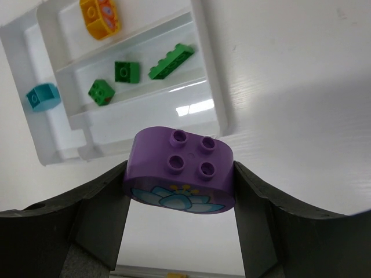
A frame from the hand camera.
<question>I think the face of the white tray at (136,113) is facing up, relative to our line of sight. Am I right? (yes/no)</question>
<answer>no</answer>
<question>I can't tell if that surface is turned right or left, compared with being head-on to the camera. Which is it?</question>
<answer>left</answer>
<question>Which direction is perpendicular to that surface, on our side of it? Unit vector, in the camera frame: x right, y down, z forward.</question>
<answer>x=-0.42, y=0.23, z=-0.88</answer>
